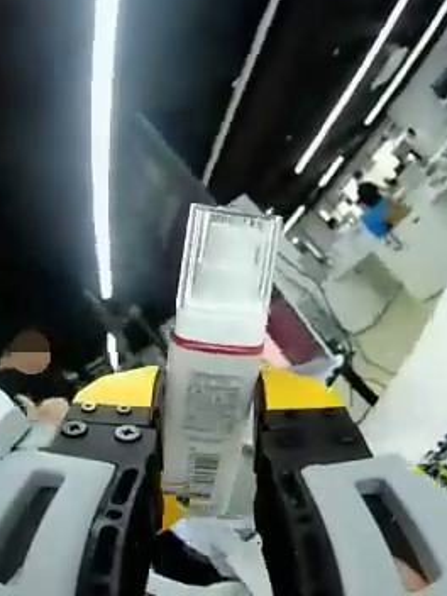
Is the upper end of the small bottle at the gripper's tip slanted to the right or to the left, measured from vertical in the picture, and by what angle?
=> Right by 8 deg.
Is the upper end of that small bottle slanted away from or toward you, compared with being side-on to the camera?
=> Toward.
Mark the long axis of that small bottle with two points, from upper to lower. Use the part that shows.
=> (233, 210) and (193, 510)
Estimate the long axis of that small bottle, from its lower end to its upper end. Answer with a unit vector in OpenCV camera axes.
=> [0.12, -0.97, -0.23]
